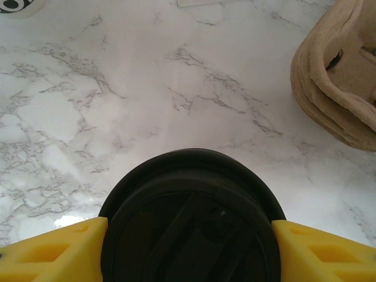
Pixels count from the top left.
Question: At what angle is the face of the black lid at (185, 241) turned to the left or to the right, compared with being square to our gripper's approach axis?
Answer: 3° left

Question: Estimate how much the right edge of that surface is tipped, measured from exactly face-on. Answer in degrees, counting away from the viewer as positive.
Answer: -4

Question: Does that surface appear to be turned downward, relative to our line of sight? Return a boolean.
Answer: True

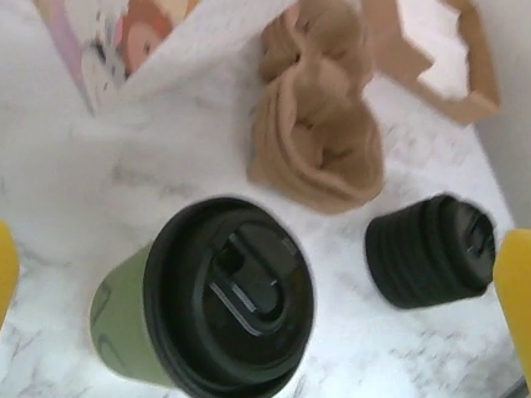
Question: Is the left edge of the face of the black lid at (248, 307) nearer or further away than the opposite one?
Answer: Nearer

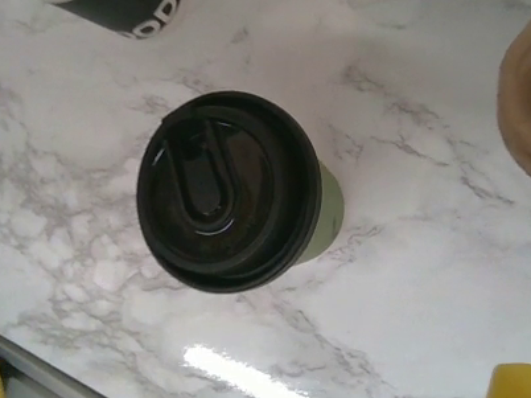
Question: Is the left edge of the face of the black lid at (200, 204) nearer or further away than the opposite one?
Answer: Further away

